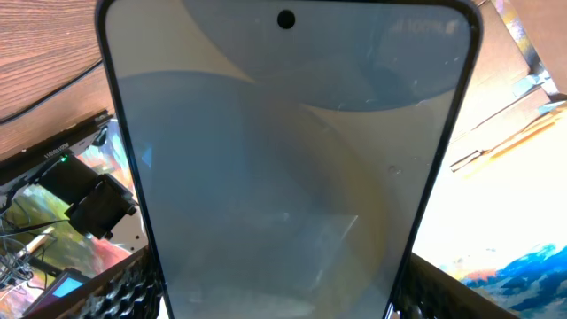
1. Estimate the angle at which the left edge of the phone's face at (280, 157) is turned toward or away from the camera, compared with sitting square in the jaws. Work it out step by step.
Normal (right, down, forward): [-0.03, 0.42, -0.91]
Line between the fingertips: [1.00, 0.01, 0.00]
Result: Away by 1°.
